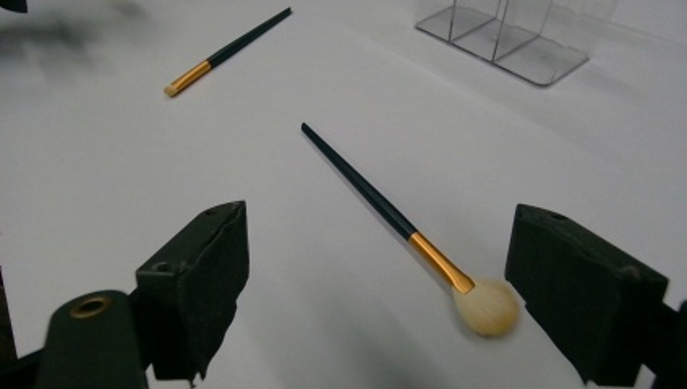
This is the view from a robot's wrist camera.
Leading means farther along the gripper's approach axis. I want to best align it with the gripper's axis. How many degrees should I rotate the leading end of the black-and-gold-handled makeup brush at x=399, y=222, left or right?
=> Turn it 37° right.
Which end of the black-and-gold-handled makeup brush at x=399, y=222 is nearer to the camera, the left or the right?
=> The right end.
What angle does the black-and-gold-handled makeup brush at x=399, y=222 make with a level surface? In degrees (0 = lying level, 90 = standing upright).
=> 1°.
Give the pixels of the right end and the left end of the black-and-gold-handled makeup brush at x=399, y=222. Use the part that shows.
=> x=509, y=331 and x=301, y=126
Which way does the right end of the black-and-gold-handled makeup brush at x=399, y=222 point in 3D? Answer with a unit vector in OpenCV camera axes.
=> x=0.56, y=0.59, z=-0.58
